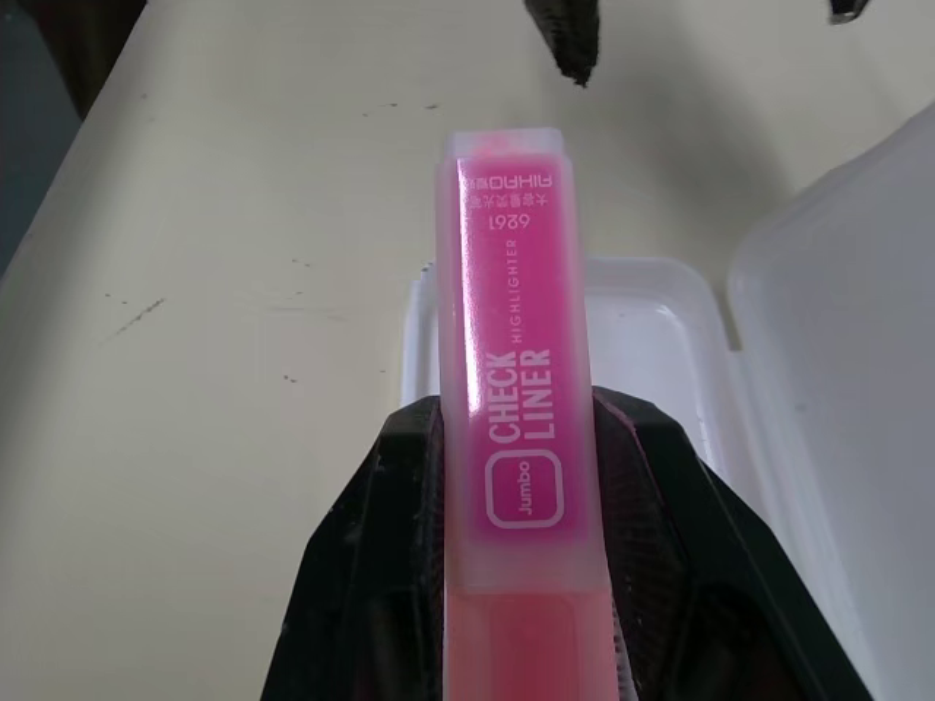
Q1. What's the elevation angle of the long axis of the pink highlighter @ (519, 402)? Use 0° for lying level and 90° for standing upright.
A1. 18 deg

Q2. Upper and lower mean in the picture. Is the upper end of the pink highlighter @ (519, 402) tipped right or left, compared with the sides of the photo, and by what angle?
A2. Left by 2 deg

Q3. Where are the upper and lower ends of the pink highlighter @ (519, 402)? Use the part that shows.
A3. (507, 129) and (531, 700)

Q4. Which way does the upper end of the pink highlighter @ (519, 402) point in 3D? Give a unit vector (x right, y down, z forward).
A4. x=-0.03, y=-0.99, z=0.17

